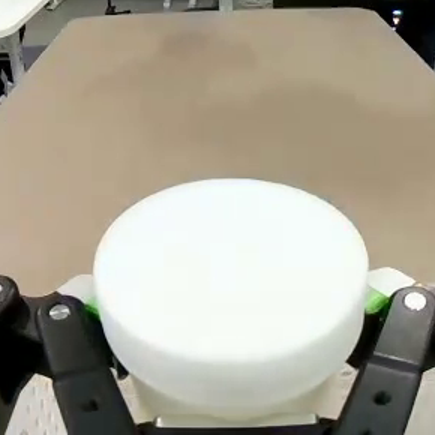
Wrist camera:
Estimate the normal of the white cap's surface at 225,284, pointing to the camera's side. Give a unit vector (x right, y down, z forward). x=-0.07, y=-0.74, z=-0.66
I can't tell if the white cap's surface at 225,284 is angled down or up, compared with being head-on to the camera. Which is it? up
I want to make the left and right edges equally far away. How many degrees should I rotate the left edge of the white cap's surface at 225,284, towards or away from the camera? turn it 5 degrees towards the camera
